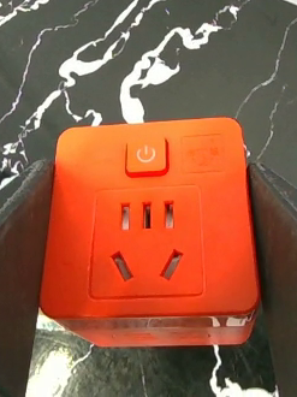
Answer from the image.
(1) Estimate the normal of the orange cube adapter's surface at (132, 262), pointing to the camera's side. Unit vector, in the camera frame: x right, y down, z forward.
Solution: [-0.11, -0.37, -0.92]
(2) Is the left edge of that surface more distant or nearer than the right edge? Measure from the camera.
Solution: more distant
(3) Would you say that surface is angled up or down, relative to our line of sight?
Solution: up
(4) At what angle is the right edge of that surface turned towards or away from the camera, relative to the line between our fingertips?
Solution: 5° towards the camera
